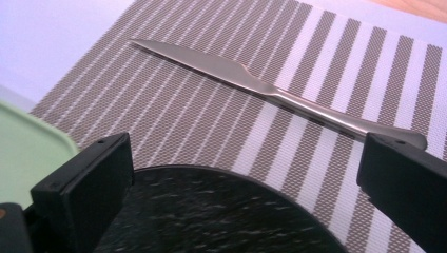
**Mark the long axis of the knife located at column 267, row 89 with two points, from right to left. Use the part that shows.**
column 421, row 154 and column 133, row 34

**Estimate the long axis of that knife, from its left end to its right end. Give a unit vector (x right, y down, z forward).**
(0.89, 0.41, -0.18)

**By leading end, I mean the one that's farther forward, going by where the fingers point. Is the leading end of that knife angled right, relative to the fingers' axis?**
no

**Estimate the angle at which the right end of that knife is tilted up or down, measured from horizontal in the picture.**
down by 23°

